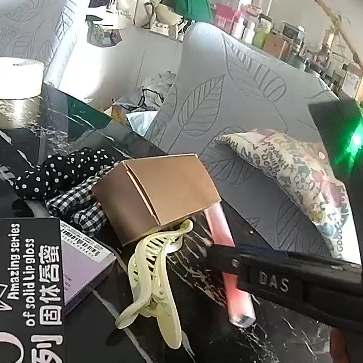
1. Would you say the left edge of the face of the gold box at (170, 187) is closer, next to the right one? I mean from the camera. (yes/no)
yes
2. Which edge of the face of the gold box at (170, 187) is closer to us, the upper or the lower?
lower
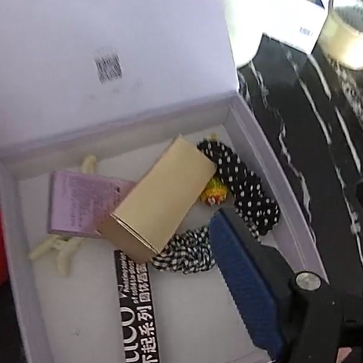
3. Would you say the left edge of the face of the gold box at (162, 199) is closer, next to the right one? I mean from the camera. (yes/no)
yes
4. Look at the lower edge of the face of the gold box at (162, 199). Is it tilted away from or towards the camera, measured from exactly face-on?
towards
